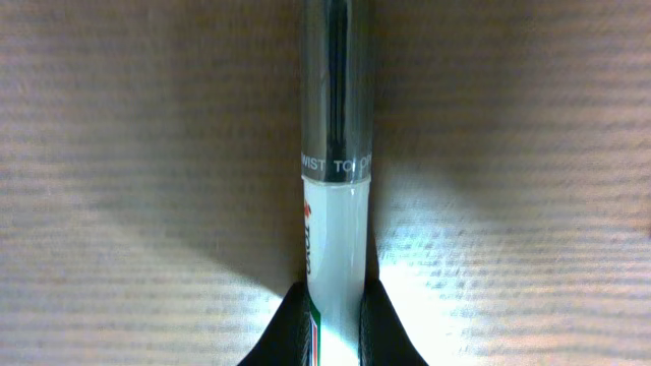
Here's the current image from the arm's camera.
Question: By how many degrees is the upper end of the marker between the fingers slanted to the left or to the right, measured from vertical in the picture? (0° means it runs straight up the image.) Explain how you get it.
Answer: Ends: upper x=338, y=0; lower x=332, y=365
Result: 1 degree to the right

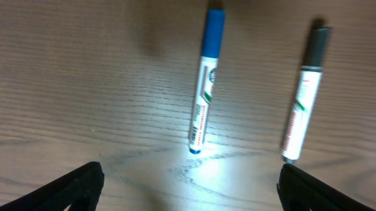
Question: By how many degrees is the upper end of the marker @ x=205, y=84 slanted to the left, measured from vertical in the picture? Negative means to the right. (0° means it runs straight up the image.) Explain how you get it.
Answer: Ends: upper x=217, y=9; lower x=193, y=153
Result: -10

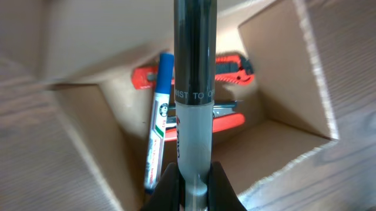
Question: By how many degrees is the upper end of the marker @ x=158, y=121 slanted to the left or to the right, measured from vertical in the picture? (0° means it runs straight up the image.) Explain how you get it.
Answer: Ends: upper x=167, y=53; lower x=149, y=194
Result: 7 degrees to the right

